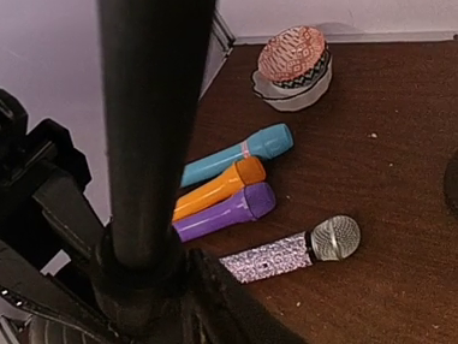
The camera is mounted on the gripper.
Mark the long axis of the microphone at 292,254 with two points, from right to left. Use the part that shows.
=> 359,230 and 222,273
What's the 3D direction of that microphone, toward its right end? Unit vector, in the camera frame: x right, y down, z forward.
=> [0.87, -0.33, -0.36]
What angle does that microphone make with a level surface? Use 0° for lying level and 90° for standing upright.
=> 4°
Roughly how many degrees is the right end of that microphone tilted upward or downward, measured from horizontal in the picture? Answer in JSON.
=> {"direction": "up", "degrees": 18}
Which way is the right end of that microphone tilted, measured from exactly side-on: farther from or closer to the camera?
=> closer
